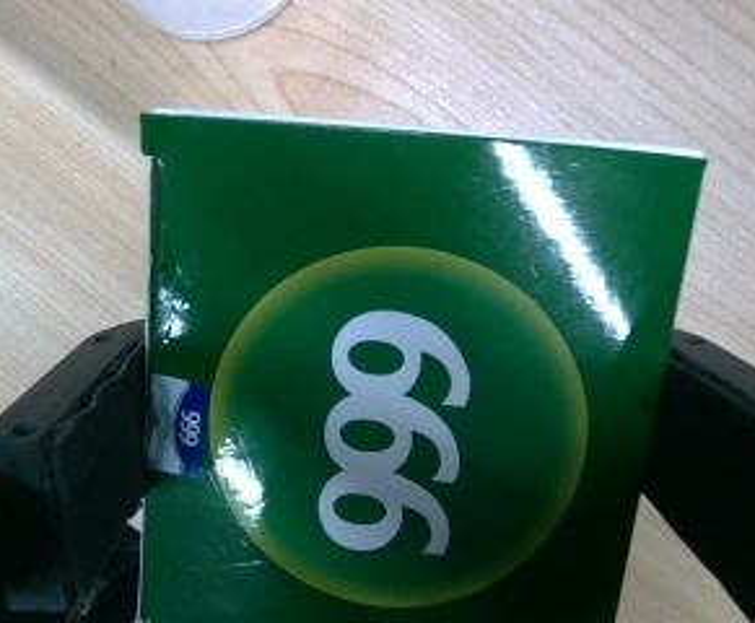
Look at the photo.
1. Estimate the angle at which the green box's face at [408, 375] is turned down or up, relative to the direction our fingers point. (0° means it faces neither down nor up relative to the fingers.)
8° up.
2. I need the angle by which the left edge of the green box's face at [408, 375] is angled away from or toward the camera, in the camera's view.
3° toward.
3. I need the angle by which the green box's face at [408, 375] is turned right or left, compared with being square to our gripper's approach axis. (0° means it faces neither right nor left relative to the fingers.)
4° left.
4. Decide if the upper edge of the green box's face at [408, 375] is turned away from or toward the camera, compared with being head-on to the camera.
Toward.
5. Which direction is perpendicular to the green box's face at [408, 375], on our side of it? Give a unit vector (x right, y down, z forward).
x=0.01, y=0.17, z=-0.98
